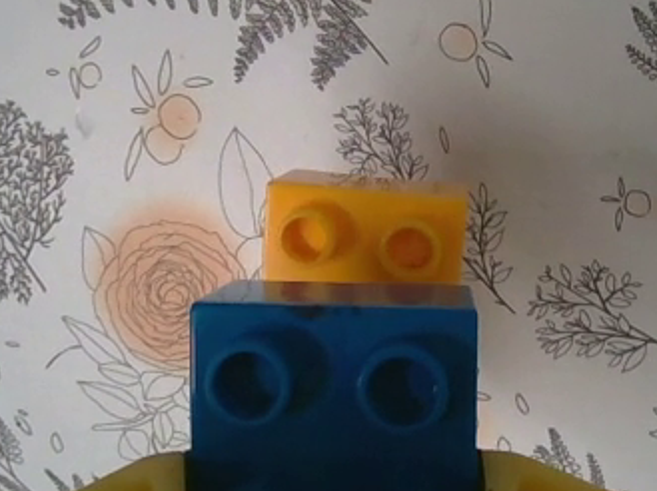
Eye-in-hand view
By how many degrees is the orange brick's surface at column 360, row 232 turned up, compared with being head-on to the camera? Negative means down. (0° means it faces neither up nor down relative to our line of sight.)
-5
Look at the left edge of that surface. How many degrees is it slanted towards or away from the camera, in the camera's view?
away by 3°
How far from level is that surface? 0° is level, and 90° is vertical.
8°
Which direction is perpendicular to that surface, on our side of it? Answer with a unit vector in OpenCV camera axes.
x=-0.10, y=0.10, z=-0.99
